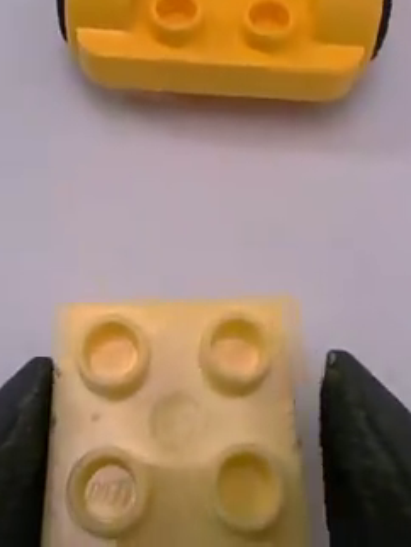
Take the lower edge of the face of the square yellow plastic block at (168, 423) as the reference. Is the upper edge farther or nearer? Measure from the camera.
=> Farther.
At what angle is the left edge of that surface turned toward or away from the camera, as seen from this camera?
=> 1 deg toward.
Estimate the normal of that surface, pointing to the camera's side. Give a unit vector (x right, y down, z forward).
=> [0.07, -0.35, -0.94]
